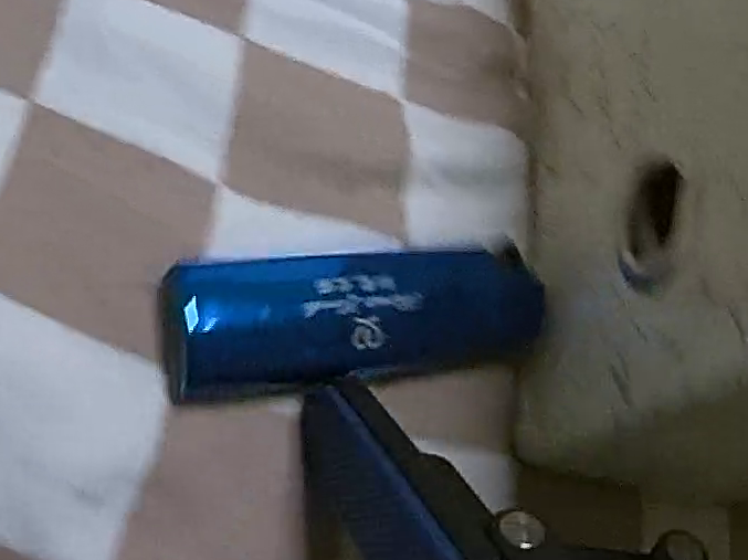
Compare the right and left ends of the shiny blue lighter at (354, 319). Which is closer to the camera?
Left.
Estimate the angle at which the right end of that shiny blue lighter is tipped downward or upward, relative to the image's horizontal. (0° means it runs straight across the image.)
Up by 8 degrees.
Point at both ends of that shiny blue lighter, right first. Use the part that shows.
(542, 289) and (162, 340)
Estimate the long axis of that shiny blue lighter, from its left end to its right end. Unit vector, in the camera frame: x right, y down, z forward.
[0.85, -0.08, 0.52]
